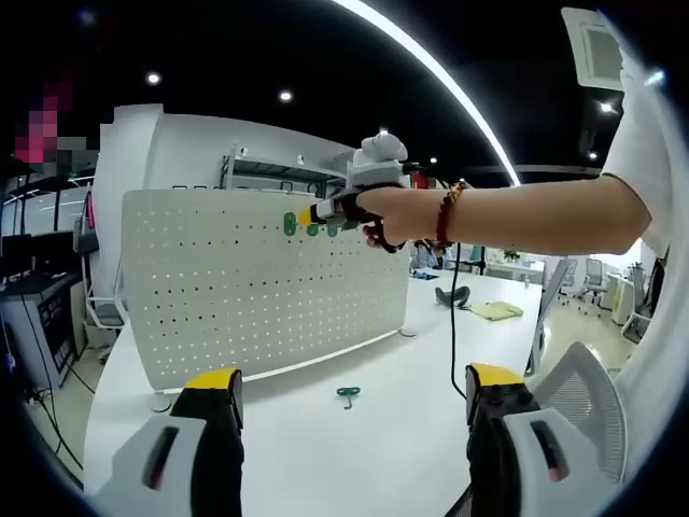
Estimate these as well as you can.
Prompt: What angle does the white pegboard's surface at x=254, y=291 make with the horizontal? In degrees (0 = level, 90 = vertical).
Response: 90°.

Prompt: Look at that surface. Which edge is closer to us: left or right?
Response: The left edge.

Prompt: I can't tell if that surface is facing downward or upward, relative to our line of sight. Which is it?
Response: Downward.

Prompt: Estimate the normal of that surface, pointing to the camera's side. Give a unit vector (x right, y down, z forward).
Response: (0.62, 0.11, -0.78)

